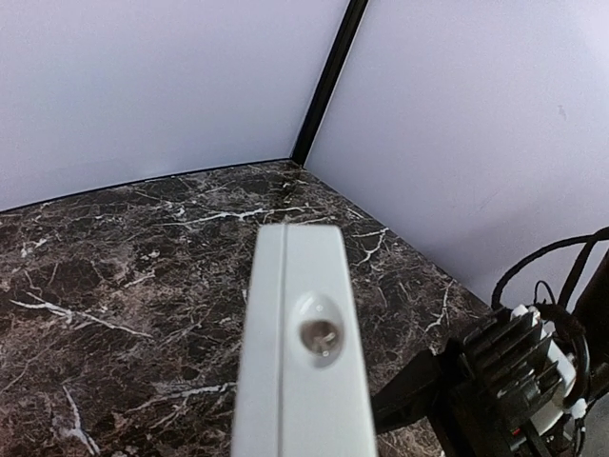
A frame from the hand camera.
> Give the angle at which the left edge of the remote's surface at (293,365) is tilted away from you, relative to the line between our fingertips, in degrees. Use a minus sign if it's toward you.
0
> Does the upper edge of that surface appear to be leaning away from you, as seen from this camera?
Yes
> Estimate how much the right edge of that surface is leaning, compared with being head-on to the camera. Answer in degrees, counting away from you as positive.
-1
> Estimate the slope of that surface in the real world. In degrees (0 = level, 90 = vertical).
24 degrees
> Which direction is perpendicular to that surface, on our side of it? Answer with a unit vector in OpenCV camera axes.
(0.00, -0.68, -0.74)
